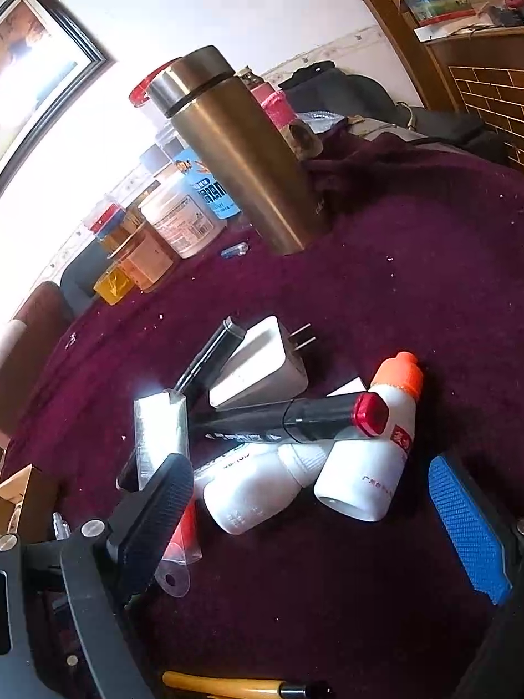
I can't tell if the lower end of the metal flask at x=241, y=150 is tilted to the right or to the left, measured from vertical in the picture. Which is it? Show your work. Ends: lower x=309, y=244; upper x=169, y=63
Result: to the right
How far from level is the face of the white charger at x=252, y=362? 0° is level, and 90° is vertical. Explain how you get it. Normal (right, down, forward): [-0.57, -0.58, -0.58]
Up: [-0.58, -0.59, -0.56]
Result: 2 degrees
